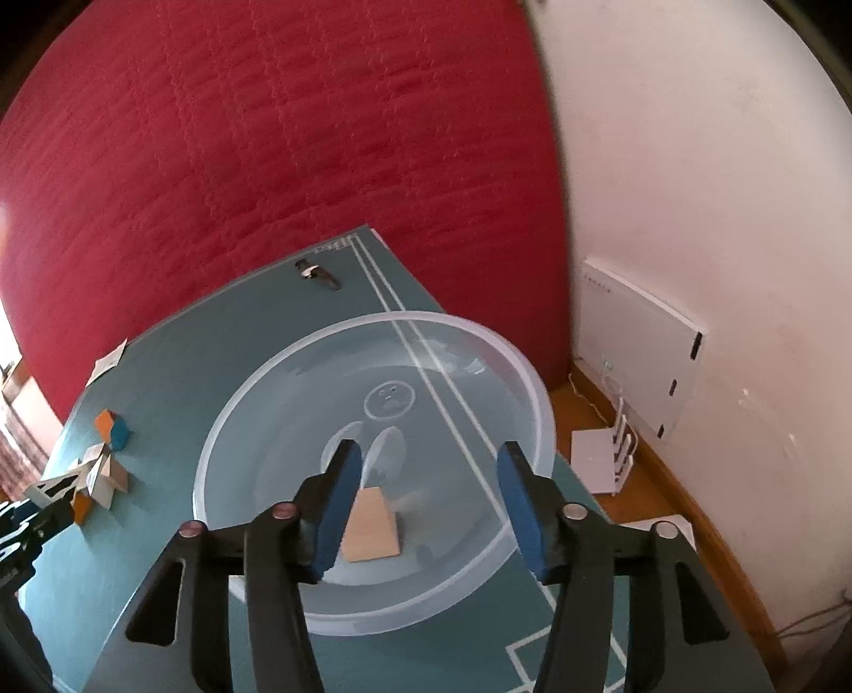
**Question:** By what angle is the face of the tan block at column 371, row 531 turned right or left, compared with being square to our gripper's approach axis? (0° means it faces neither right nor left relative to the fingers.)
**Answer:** Left by 5°

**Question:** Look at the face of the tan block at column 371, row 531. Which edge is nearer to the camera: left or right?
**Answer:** Right

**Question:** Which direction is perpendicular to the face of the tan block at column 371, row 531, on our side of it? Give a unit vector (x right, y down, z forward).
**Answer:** x=-0.08, y=-0.15, z=-0.99

